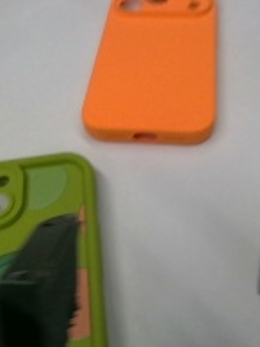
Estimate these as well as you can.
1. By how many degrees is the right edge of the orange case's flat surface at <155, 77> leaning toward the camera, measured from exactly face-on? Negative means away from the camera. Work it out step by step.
Normal (right, down, forward): (-0.08, -0.61, -0.79)
Result: 3
